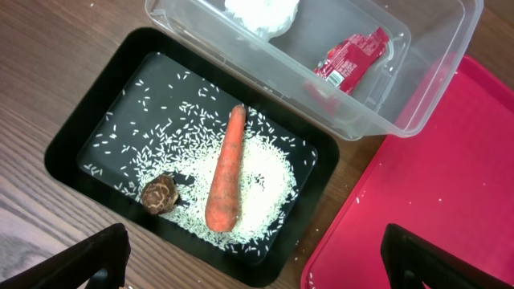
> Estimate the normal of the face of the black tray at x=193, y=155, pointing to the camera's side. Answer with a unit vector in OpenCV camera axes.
[0.15, -0.09, -0.98]
